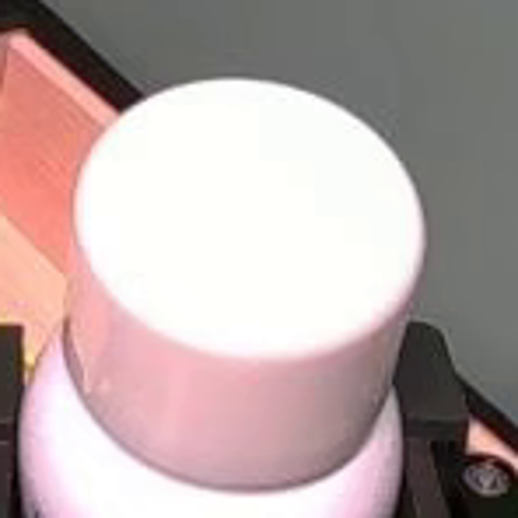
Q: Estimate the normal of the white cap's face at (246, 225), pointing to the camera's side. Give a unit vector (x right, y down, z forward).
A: x=0.10, y=-0.67, z=-0.73
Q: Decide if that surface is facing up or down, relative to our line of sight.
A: Up.
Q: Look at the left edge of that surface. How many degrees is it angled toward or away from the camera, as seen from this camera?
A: Toward by 7 degrees.
